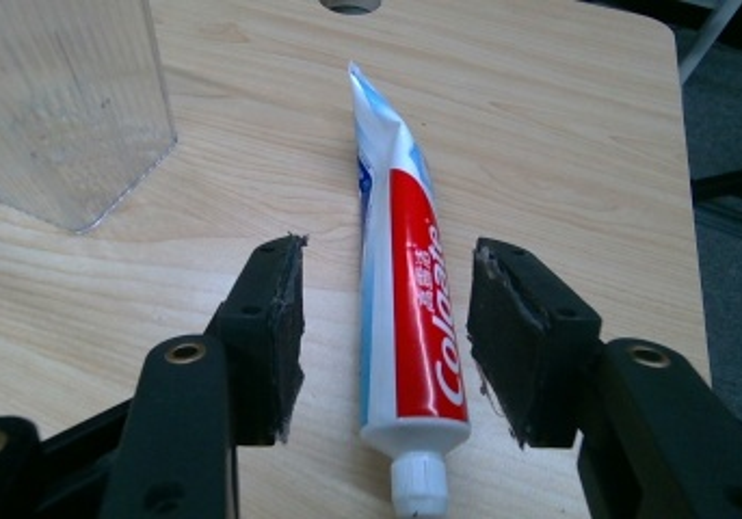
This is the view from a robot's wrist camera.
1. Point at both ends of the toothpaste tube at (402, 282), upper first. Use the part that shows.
(378, 59) and (427, 517)
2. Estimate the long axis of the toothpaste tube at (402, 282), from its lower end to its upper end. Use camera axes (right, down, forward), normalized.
(-0.05, -0.83, 0.55)
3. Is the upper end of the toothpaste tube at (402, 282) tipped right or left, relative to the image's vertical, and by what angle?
6 degrees left.
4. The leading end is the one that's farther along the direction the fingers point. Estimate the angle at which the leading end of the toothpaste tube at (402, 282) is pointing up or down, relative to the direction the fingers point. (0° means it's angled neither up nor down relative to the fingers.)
39 degrees up.
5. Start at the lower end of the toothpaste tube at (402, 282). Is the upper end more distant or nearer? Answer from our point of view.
More distant.
